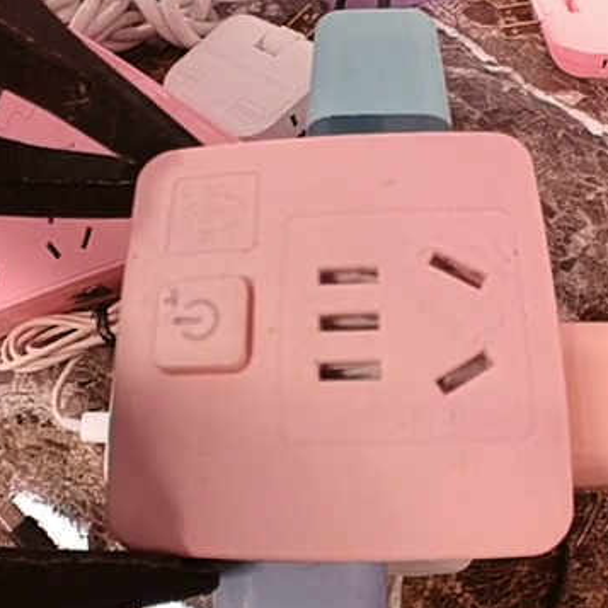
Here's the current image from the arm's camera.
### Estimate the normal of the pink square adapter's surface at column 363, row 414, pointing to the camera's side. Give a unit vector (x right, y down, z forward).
x=-0.12, y=-0.35, z=-0.93

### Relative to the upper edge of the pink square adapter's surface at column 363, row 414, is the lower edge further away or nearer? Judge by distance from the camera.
Nearer.

